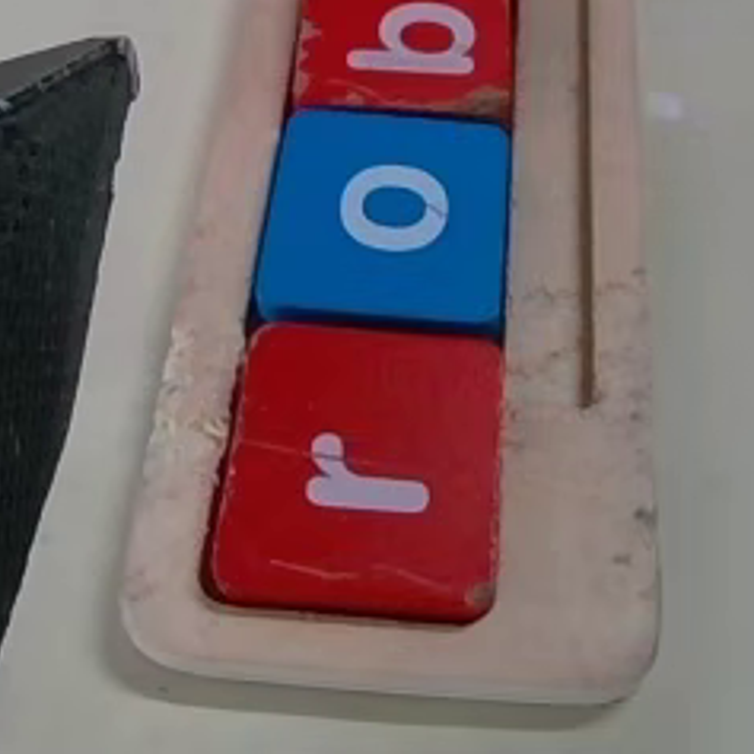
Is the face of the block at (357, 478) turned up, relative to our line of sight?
yes
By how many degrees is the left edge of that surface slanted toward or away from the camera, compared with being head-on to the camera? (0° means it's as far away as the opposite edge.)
away from the camera by 2 deg
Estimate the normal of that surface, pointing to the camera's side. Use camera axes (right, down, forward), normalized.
x=-0.02, y=-0.42, z=-0.91
